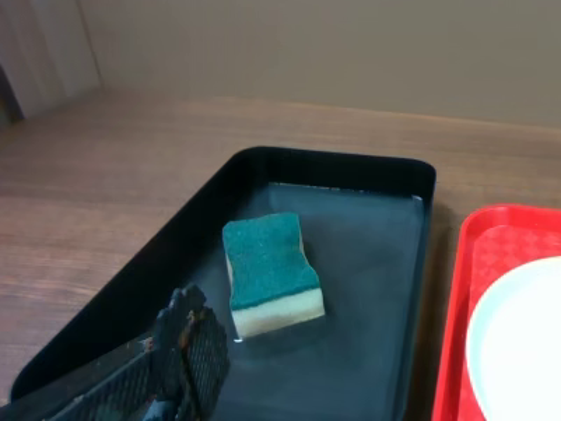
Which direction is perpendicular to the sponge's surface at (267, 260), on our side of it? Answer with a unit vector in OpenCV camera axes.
x=-0.13, y=-0.82, z=-0.56
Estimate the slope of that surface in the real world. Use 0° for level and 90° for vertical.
1 degree.
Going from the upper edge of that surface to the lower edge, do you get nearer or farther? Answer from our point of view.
Nearer.
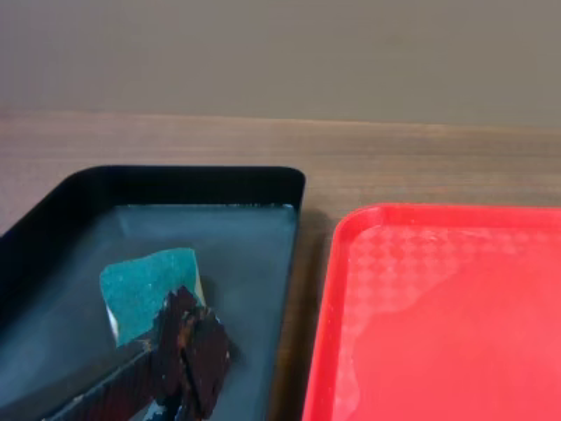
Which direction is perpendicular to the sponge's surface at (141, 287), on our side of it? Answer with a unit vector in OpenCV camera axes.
x=-0.08, y=-0.73, z=-0.68
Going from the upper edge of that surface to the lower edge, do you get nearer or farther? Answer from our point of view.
Nearer.
